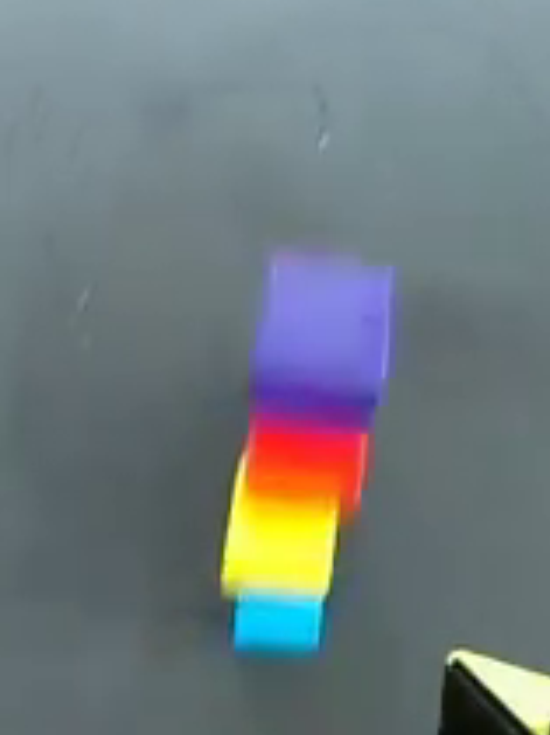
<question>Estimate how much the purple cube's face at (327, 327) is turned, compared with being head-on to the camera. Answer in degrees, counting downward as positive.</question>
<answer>-39</answer>
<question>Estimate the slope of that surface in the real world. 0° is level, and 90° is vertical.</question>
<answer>9 deg</answer>
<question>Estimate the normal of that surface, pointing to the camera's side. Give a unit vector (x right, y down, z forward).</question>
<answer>x=0.05, y=-0.58, z=-0.81</answer>
